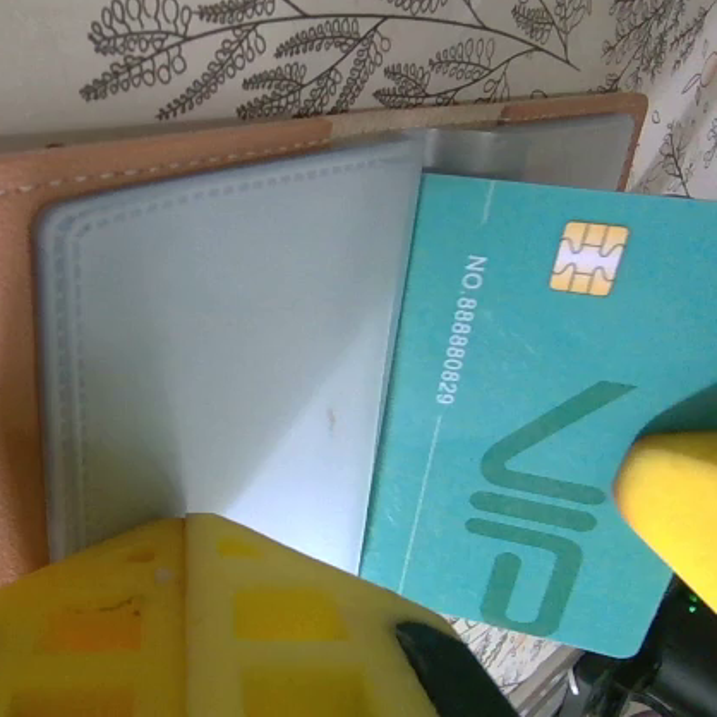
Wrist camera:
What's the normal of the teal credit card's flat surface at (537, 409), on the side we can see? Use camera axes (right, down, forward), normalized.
[-0.06, 0.40, -0.92]
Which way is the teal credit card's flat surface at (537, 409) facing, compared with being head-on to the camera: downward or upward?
down
